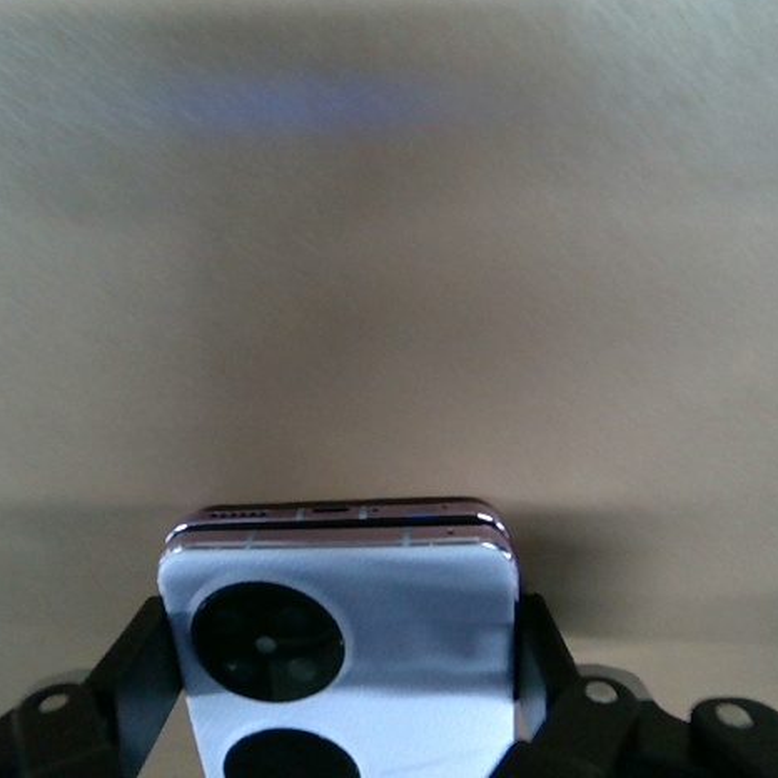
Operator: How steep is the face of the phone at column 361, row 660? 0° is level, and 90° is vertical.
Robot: 9 deg
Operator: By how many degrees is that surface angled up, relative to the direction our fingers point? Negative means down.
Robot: -12
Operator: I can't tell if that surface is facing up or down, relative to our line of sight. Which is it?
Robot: down
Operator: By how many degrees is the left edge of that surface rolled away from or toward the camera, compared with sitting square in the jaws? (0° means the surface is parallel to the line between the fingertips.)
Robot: 1 deg away
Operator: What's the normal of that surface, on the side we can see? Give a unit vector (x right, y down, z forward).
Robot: (0.00, 0.33, -0.95)
